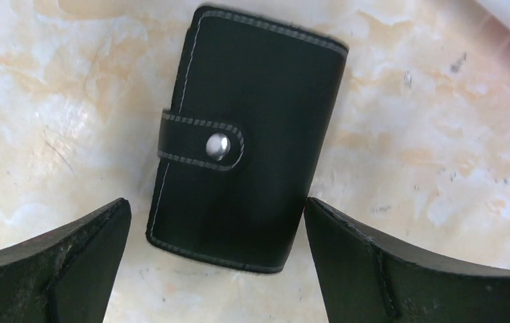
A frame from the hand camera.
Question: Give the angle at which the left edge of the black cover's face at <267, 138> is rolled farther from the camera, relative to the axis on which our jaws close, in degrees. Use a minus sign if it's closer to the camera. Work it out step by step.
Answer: Normal (right, down, forward): [0.14, 0.16, -0.98]
Line between the fingertips: [0.99, 0.01, 0.11]
Result: -2

